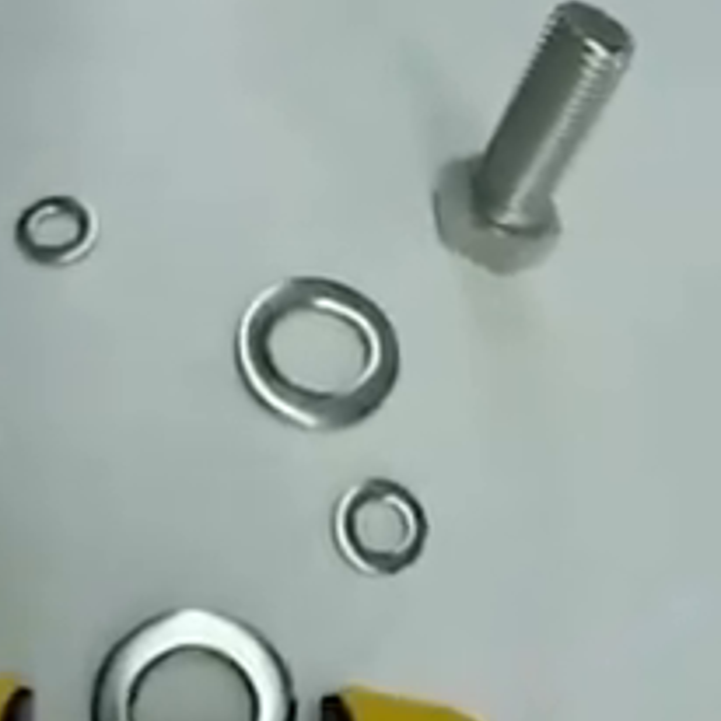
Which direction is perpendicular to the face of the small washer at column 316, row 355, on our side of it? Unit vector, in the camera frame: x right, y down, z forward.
(0.27, -0.48, -0.84)

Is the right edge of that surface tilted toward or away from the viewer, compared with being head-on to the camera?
Away from the viewer

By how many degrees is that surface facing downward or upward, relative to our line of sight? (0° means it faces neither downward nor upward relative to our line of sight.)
Upward by 30°

